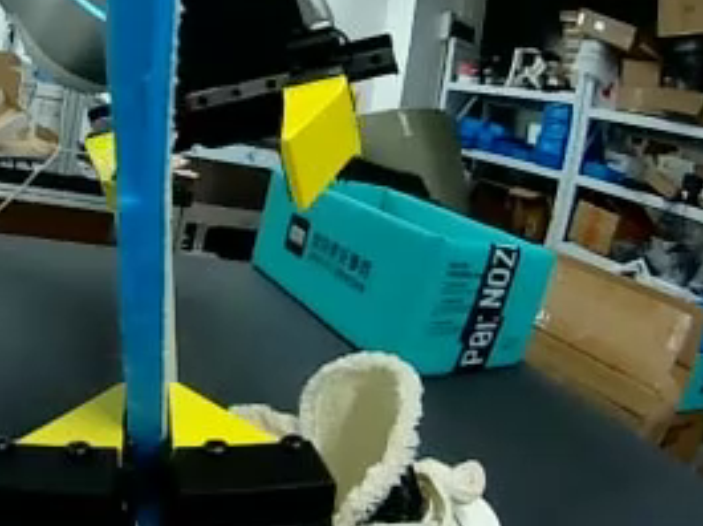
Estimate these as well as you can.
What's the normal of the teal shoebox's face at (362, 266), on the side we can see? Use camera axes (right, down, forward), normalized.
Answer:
[-0.77, -0.07, -0.63]
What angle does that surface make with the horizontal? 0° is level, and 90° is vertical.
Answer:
90 degrees
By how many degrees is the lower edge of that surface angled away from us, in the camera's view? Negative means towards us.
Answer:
-5
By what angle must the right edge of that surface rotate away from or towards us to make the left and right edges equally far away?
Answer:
Turn it 49 degrees away from us
